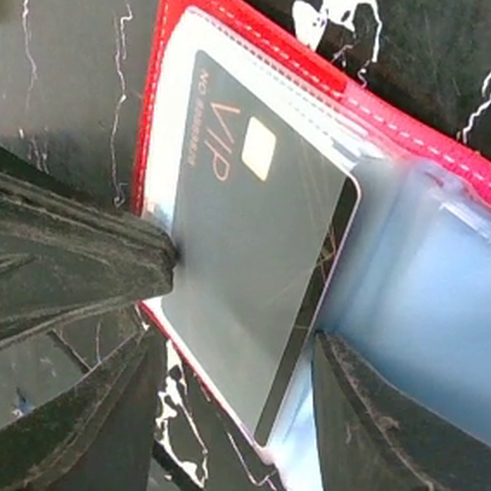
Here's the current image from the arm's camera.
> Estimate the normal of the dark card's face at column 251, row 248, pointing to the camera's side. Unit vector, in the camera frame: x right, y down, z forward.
x=-0.78, y=0.26, z=-0.57
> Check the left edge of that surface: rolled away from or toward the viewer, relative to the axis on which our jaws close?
Away from the viewer.
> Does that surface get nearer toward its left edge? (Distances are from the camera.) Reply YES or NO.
NO
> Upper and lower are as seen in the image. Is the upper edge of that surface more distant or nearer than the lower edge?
Nearer.
